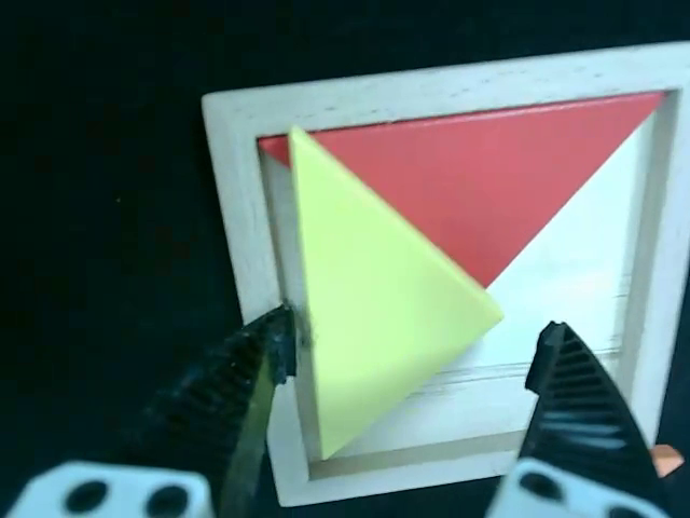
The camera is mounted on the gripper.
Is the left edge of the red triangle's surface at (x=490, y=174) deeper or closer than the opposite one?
closer
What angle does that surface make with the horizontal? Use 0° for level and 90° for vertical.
4°
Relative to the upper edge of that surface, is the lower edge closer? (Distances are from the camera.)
no
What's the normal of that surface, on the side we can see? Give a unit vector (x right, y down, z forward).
x=0.15, y=0.39, z=-0.91
